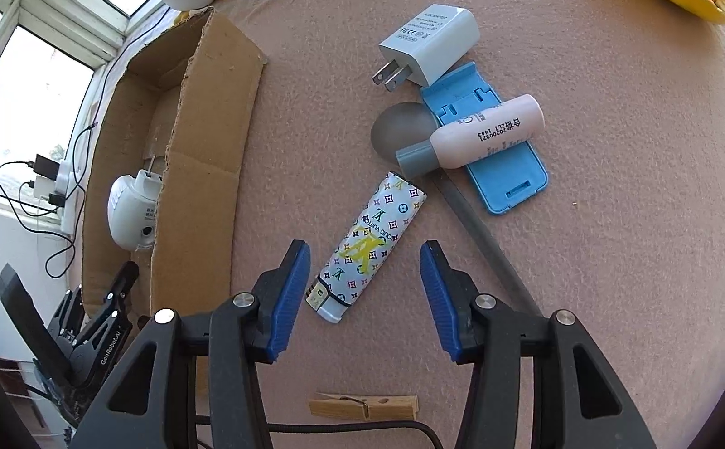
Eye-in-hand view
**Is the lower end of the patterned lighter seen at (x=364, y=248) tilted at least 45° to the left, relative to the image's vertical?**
no

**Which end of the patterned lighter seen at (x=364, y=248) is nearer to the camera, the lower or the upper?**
upper

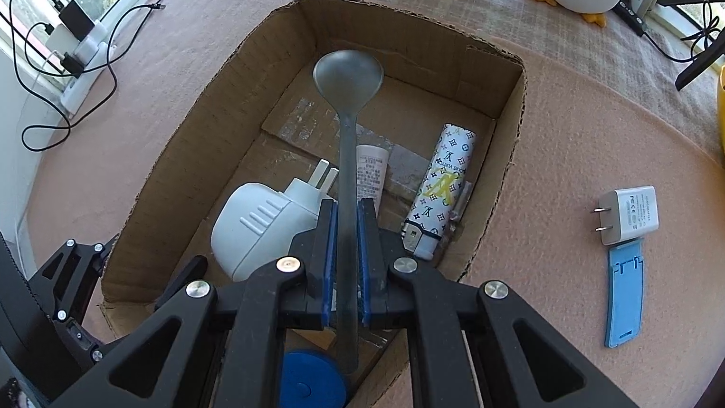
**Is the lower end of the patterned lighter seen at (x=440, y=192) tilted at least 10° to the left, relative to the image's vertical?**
yes

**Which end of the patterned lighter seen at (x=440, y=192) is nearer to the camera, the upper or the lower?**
lower

